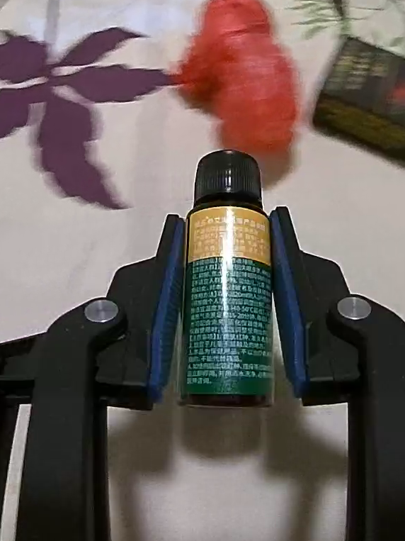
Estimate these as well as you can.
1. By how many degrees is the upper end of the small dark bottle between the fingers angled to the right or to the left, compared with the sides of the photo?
Right by 4 degrees.
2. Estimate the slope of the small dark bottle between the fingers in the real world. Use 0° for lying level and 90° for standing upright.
4 degrees.
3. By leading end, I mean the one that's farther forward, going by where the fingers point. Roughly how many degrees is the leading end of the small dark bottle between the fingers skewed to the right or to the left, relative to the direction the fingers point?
Right by 4 degrees.
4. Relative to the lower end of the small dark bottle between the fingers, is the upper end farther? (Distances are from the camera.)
Yes.
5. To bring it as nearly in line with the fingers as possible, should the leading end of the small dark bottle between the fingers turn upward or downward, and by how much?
Turn it down by 34 degrees.
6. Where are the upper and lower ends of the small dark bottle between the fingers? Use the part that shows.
column 236, row 150 and column 220, row 406
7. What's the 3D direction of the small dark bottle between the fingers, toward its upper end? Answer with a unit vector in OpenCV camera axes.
x=0.09, y=-0.93, z=0.35
